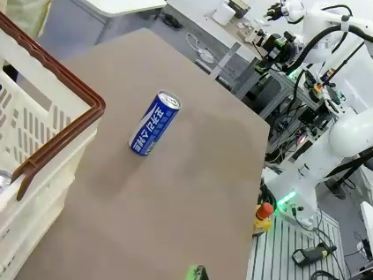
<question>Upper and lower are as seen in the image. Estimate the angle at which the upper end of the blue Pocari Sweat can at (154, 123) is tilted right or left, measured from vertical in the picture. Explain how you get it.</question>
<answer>Ends: upper (173, 94); lower (136, 153)
Result: Right by 32 degrees</answer>
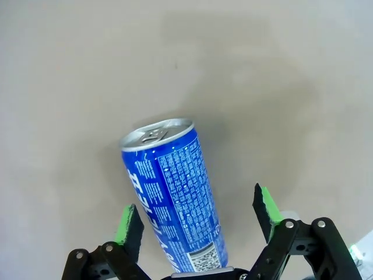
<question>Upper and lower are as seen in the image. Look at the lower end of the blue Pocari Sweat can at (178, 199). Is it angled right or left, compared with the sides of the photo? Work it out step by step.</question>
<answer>Ends: lower (204, 274); upper (155, 123)
Result: Right</answer>
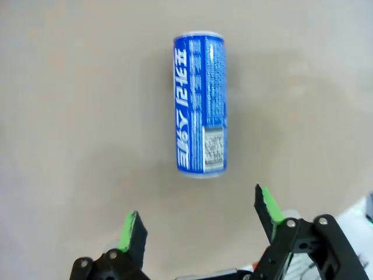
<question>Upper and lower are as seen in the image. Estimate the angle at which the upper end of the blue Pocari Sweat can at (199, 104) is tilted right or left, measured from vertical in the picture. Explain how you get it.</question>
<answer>Ends: upper (196, 31); lower (202, 177)
Result: Left by 2 degrees</answer>
